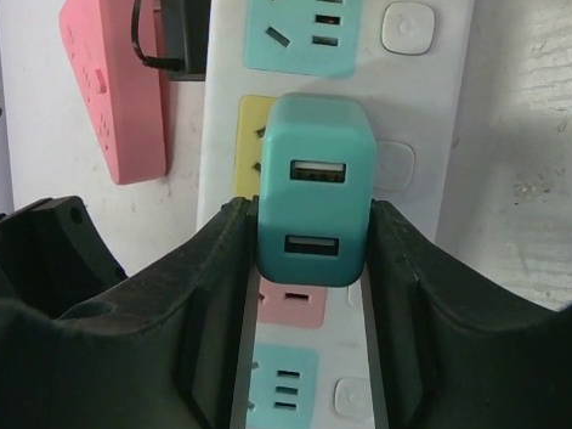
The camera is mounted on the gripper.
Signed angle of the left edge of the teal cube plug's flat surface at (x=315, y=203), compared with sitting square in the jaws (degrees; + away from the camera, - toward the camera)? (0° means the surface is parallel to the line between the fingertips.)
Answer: 1
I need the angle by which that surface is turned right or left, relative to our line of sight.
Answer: left by 2 deg
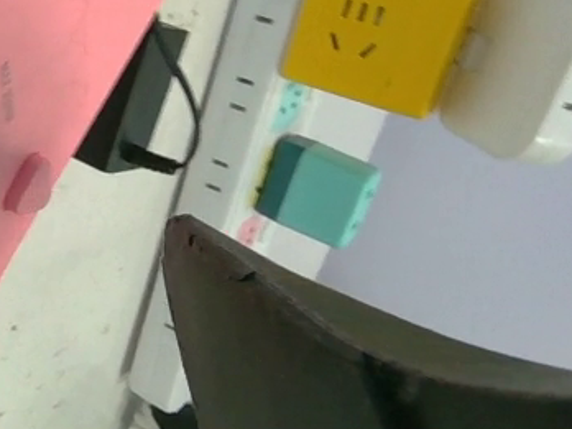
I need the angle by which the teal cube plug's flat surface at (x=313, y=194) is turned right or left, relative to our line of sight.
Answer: left by 12 deg
